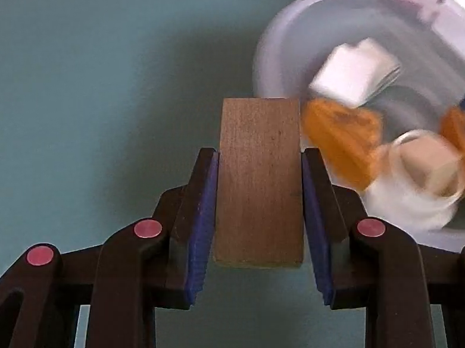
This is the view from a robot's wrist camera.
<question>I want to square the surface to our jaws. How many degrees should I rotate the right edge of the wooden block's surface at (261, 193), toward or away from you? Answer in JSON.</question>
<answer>{"turn": "away", "degrees": 3}</answer>
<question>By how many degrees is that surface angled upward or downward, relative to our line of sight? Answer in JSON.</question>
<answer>{"direction": "up", "degrees": 15}</answer>
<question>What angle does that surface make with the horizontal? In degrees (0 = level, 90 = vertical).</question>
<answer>14°</answer>
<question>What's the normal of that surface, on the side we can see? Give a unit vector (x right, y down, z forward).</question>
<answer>(-0.12, -0.31, -0.94)</answer>
